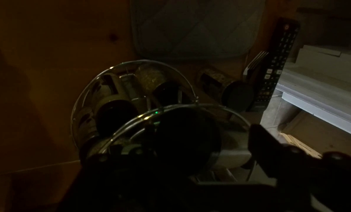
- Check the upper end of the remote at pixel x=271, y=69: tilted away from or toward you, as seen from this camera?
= toward
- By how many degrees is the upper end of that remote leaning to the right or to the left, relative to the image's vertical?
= right by 20 degrees
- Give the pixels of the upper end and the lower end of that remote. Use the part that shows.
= x=289, y=19 and x=255, y=113
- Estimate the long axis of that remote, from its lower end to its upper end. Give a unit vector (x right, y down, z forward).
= x=0.16, y=-0.90, z=-0.41
